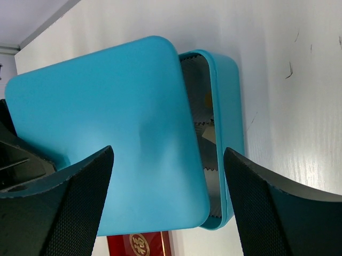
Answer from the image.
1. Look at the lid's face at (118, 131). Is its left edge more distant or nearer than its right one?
More distant
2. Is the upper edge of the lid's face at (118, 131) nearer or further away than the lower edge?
Nearer
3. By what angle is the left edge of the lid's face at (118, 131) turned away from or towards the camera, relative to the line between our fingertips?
Away by 10 deg
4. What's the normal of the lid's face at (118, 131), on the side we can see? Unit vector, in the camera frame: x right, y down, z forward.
(-0.18, 0.14, -0.97)
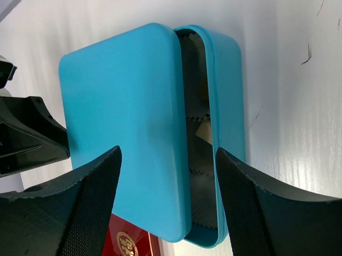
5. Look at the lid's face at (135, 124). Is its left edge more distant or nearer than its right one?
More distant
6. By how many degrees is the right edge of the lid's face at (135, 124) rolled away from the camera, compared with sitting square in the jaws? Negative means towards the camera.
-38
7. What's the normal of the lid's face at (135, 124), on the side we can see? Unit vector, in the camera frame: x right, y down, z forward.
(-0.61, 0.17, -0.77)
